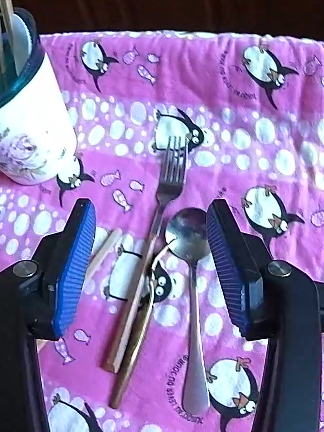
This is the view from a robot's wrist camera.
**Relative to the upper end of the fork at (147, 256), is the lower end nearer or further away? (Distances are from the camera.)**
Nearer.

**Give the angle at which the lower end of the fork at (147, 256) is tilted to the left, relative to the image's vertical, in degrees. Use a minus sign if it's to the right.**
17

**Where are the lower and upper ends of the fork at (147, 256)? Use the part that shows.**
(109, 371) and (181, 138)

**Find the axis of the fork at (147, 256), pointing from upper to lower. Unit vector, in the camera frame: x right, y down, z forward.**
x=-0.25, y=0.88, z=-0.40

